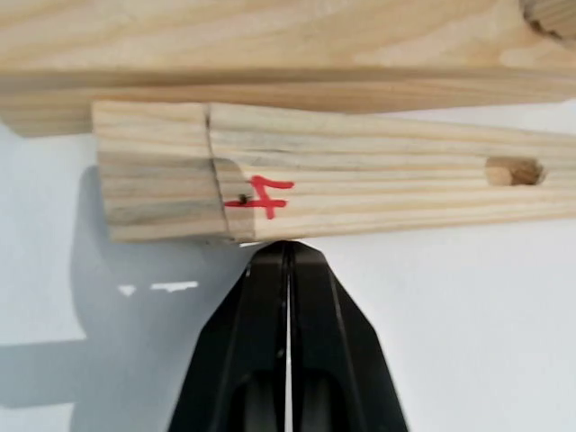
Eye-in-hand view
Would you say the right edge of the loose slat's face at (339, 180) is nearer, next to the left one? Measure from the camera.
no

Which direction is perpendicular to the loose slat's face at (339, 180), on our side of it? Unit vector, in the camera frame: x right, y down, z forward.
(0.29, -0.03, -0.96)

